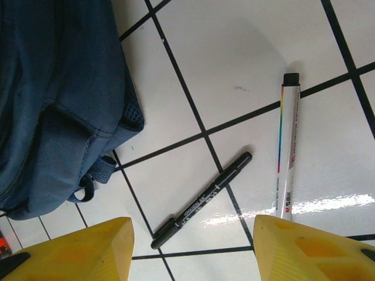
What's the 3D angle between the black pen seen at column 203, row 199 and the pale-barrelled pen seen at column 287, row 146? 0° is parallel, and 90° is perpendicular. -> 42°.
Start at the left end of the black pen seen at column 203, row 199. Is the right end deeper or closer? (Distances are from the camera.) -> Closer.
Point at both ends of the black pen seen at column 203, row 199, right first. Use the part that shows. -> column 251, row 154 and column 151, row 247
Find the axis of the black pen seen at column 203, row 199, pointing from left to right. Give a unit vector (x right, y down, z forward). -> x=0.55, y=-0.68, z=-0.48
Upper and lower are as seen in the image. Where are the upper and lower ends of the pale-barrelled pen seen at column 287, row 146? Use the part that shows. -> column 291, row 73 and column 282, row 219
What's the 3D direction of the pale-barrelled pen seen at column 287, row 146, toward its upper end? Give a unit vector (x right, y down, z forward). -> x=-0.06, y=-0.96, z=-0.26
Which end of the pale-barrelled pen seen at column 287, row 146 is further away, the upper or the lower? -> Lower.
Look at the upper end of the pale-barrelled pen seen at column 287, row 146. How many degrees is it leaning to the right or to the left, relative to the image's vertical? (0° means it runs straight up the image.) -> 4° right.
